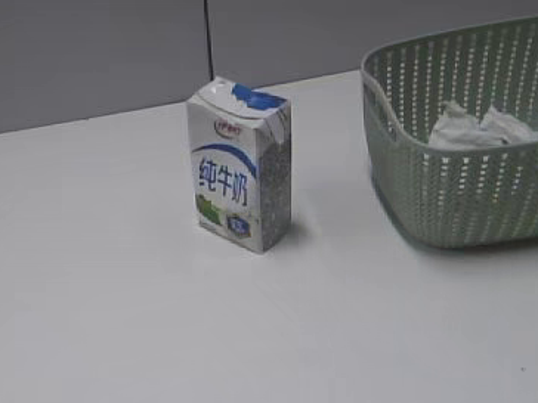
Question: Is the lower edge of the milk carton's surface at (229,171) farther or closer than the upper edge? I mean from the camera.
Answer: Farther

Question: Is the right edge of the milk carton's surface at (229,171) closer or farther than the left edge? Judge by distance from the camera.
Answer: Closer

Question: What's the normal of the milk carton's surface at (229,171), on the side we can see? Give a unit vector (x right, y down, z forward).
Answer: (-0.60, 0.52, -0.61)

